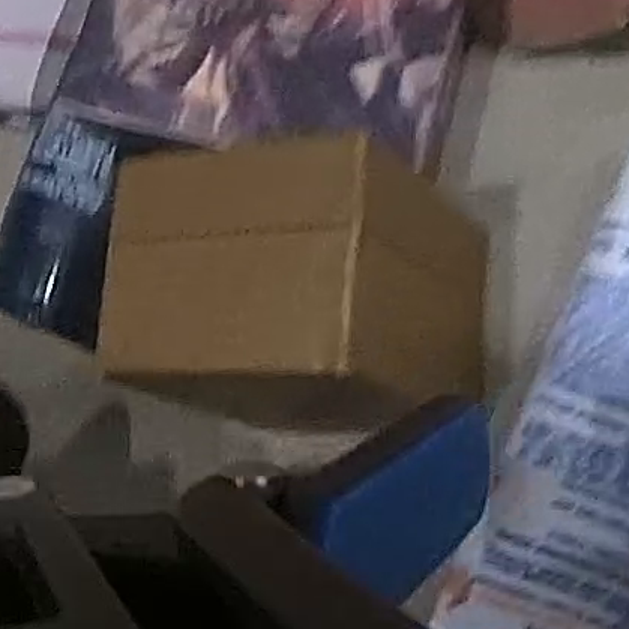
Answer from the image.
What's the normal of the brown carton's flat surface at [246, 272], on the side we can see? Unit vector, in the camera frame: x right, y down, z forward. x=-0.53, y=-0.21, z=-0.82
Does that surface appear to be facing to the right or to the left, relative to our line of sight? left
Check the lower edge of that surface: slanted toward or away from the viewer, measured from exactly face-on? toward
